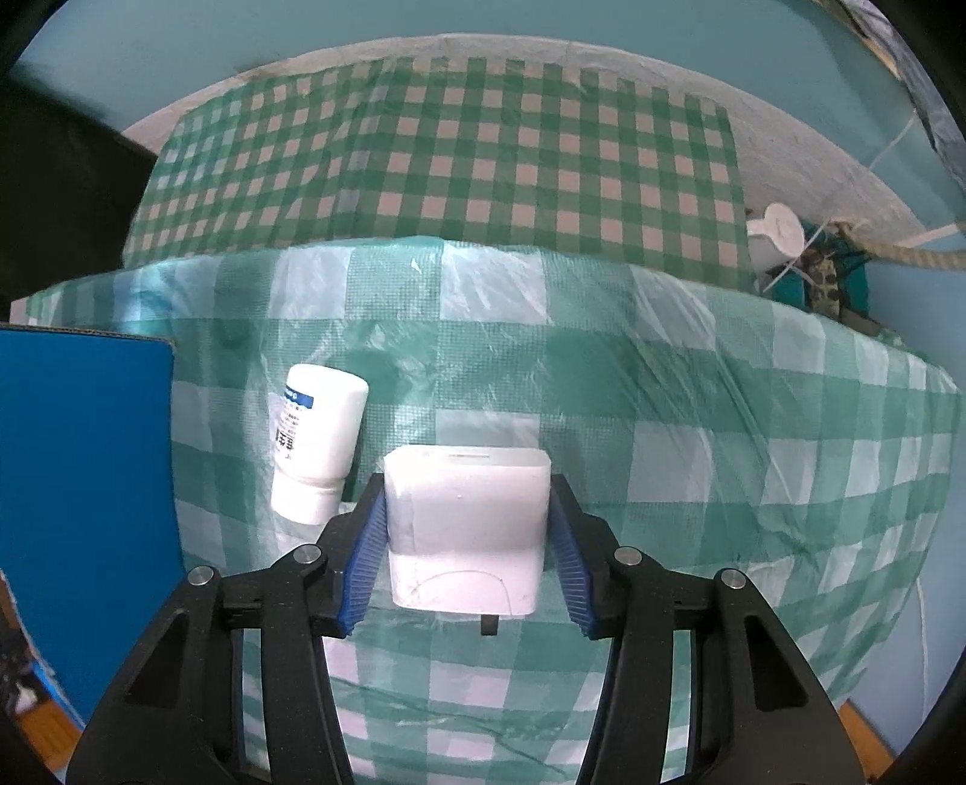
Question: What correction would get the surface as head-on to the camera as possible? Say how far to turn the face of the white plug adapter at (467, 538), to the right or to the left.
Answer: Turn it 2 deg right.

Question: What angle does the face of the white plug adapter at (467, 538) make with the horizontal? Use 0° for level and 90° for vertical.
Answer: 5 deg.

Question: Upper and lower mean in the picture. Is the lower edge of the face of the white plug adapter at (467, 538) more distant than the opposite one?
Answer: Yep.

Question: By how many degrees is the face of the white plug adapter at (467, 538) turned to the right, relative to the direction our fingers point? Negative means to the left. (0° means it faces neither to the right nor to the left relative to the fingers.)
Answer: -2

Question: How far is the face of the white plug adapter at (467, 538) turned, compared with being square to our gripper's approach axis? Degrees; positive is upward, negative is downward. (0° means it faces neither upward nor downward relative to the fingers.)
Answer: 9

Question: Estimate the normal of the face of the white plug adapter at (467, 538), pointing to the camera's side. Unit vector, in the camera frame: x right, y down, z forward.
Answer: [0.00, 0.10, -0.99]

